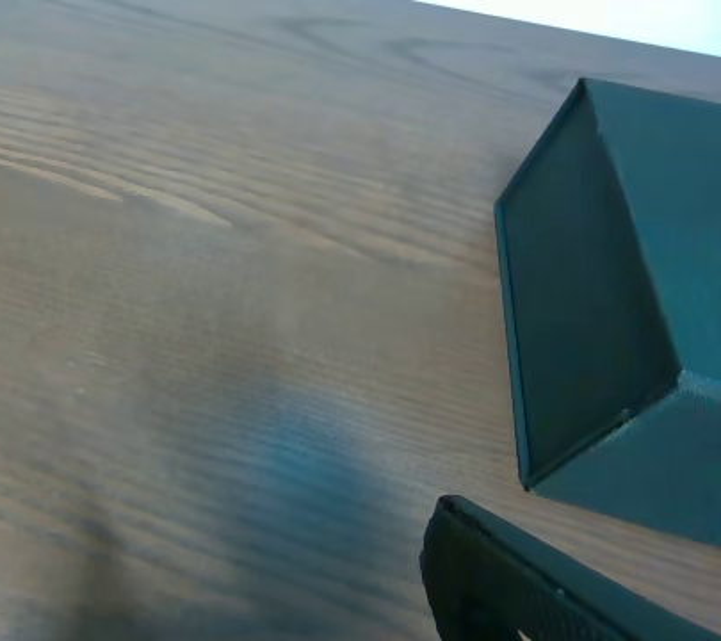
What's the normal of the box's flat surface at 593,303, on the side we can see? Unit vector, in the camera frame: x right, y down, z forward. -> x=-0.94, y=-0.27, z=-0.20
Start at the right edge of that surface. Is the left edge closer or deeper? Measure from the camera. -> deeper
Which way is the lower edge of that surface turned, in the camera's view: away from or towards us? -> towards
